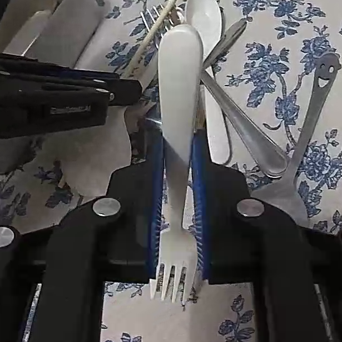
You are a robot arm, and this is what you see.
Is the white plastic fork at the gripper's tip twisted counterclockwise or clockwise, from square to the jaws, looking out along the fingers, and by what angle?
0°
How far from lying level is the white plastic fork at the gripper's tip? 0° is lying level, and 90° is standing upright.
66°
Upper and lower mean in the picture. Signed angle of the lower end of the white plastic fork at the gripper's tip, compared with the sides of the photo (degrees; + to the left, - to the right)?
1
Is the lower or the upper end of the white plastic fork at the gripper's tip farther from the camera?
lower
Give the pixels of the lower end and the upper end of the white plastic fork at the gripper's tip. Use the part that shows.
(176, 303) and (178, 24)
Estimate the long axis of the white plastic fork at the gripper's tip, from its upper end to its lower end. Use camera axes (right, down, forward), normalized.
x=0.01, y=0.68, z=0.73
